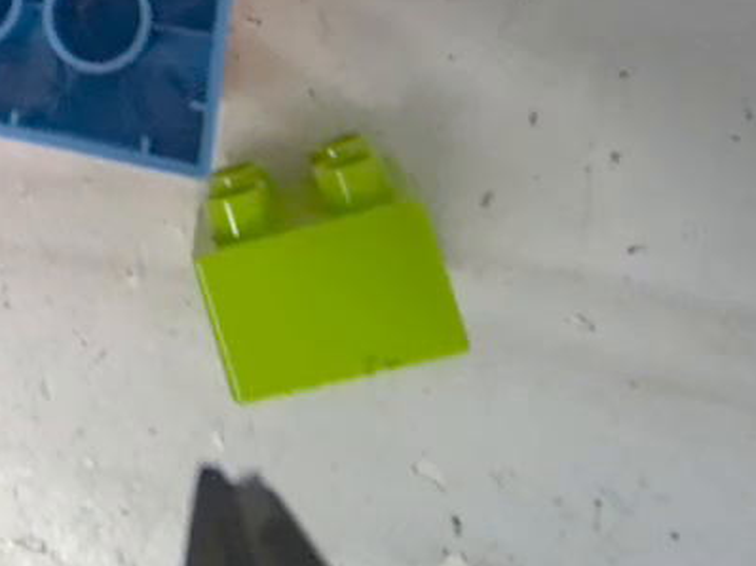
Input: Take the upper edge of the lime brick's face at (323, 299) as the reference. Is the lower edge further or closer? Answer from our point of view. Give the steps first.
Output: Normal (right, down, forward): x=0.13, y=0.22, z=-0.97
Result: Further
